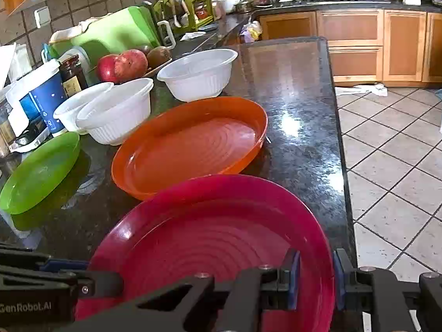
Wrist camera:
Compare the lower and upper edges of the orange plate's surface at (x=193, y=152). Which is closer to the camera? The lower edge
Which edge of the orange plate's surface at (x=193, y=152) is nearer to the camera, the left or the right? The right edge
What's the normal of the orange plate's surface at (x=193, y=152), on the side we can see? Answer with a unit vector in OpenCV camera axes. (-0.29, -0.76, -0.59)
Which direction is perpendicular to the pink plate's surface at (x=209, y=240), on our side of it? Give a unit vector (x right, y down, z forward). (-0.36, -0.70, -0.61)
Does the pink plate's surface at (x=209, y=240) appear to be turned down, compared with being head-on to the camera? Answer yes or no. No
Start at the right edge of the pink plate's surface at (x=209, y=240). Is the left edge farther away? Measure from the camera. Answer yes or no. Yes
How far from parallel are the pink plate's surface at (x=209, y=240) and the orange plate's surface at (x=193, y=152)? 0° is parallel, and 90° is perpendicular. 5°
